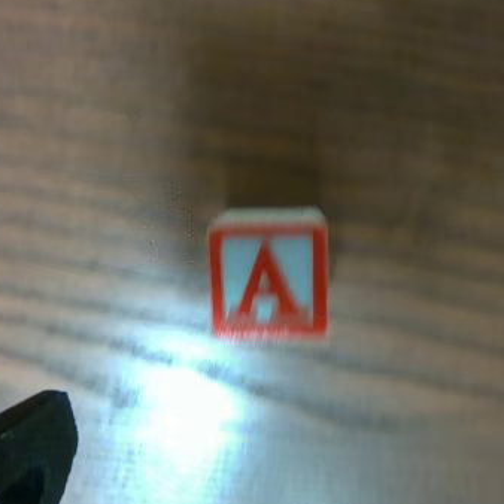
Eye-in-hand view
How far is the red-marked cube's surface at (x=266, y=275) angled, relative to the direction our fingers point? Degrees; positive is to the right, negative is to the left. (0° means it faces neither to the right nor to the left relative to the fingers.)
-1
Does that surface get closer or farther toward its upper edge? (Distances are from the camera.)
Closer.
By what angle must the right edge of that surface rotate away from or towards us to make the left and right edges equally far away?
Turn it 4° away from us.
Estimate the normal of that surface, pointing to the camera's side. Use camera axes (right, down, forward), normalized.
[-0.09, 0.18, -0.98]
